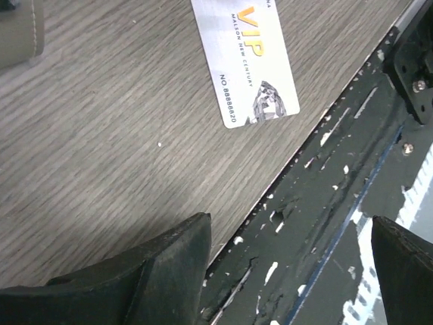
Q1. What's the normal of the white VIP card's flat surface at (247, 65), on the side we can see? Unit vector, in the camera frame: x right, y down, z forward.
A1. x=0.45, y=-0.08, z=-0.89

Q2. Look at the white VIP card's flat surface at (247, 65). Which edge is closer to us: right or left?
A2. Left.

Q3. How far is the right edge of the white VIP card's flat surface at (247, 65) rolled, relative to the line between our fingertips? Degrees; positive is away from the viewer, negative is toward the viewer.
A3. 41

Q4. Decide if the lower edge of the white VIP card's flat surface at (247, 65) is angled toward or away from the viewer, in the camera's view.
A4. Toward.

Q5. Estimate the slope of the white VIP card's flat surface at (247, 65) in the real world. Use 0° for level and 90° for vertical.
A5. 1 degree.

